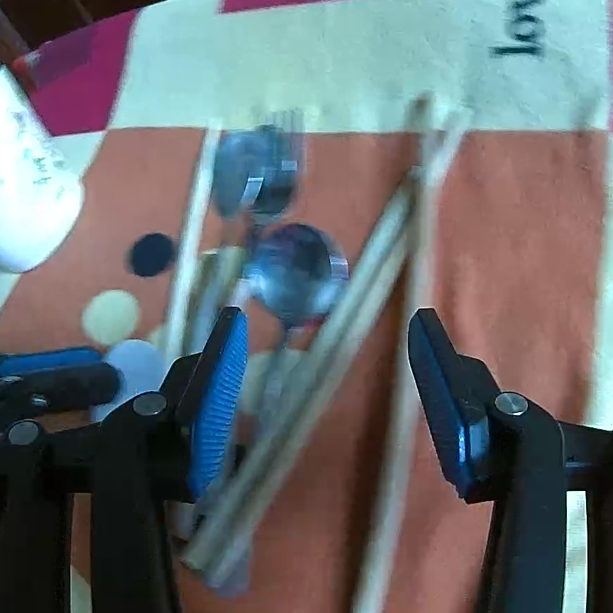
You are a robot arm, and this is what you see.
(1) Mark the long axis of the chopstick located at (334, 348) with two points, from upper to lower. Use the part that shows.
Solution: (456, 108) and (197, 574)
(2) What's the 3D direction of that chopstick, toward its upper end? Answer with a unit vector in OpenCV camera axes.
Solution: (0.49, -0.85, 0.19)
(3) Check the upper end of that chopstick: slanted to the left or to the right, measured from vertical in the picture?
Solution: Right.
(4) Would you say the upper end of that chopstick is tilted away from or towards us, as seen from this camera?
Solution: Away.
